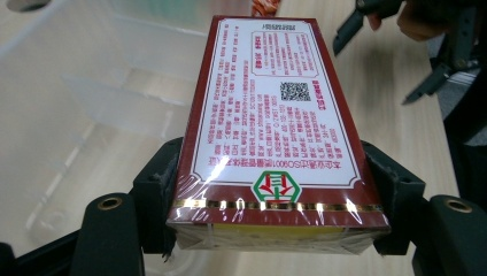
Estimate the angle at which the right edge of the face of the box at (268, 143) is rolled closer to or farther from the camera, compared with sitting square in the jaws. 2° farther
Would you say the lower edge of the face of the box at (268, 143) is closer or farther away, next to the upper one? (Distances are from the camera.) Closer
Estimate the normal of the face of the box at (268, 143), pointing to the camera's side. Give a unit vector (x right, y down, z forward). [0.03, -0.59, -0.81]
